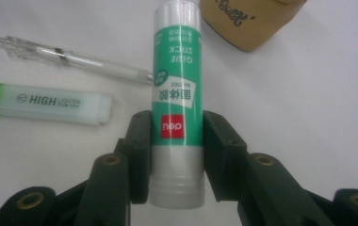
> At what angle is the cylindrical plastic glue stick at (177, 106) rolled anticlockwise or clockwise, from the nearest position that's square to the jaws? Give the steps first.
Ends: upper (177, 0); lower (177, 208)
Axis, lower to upper (right, down, forward): x=0.00, y=-0.98, z=0.17
Fingers: x=-0.10, y=-0.31, z=0.95
Result: 1 degree clockwise.
